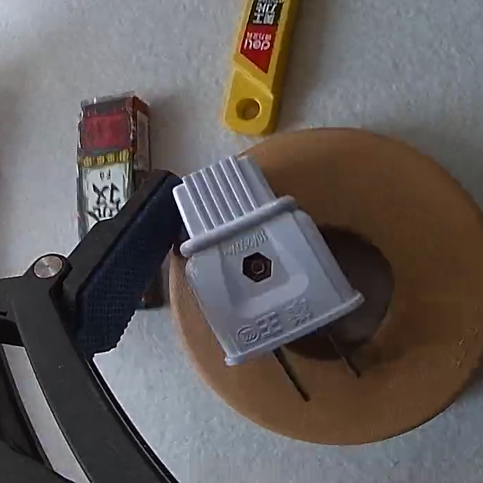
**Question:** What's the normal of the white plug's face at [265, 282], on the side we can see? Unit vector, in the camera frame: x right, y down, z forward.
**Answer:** (-0.32, -0.02, -0.95)

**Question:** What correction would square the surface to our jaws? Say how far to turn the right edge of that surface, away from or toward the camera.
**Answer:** turn it 3° away from the camera

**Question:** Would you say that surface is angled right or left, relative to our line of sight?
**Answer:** left

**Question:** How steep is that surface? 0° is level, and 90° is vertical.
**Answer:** 2°

